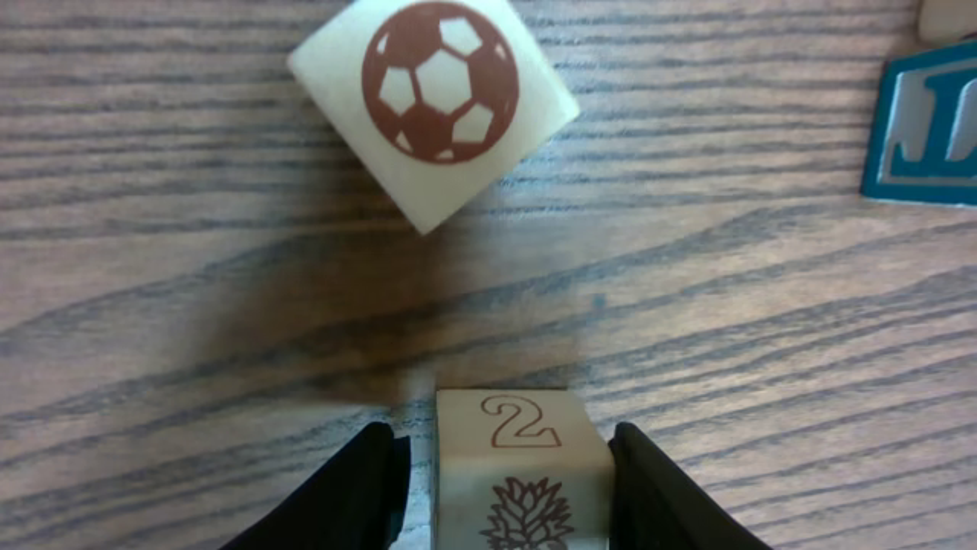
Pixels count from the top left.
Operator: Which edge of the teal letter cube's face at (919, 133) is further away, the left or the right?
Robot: the left edge
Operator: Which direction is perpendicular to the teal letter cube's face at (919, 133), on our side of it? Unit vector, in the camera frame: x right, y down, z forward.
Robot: [-0.99, -0.02, -0.13]
